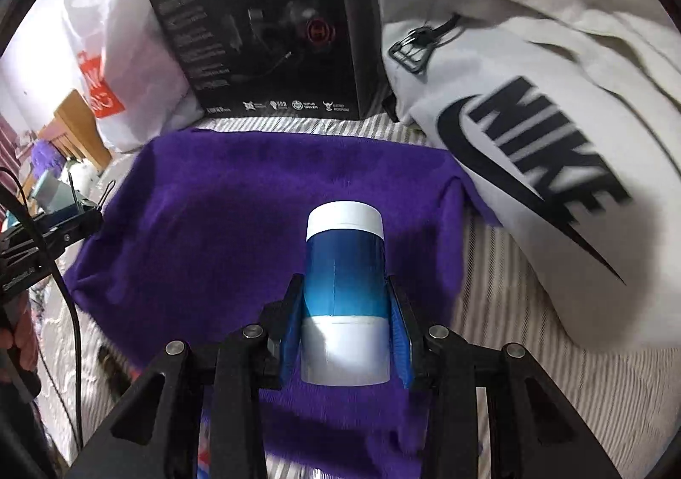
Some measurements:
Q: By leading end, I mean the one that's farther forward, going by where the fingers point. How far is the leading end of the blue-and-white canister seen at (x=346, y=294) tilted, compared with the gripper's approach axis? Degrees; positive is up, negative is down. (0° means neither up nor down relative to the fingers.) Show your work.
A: Ends: upper (x=344, y=201); lower (x=347, y=386)
Axis, lower to upper (right, down, forward): (-0.01, -0.92, 0.39)
Fingers: (0.02, -0.35, 0.94)
Result: 47
